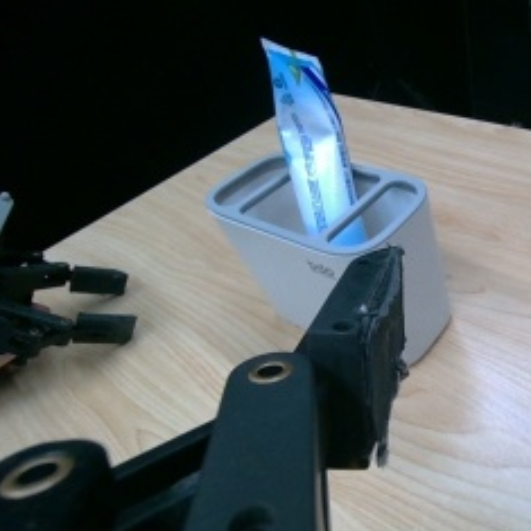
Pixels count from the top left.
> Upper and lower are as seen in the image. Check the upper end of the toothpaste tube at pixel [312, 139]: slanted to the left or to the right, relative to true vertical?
Right
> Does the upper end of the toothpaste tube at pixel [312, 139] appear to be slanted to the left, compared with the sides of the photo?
Yes
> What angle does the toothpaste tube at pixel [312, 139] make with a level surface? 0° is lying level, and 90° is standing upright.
58 degrees
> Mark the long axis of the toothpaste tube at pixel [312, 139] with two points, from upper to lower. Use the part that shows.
[289, 36] and [333, 231]
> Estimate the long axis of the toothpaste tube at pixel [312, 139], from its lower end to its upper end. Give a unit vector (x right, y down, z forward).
(-0.23, -0.97, -0.09)
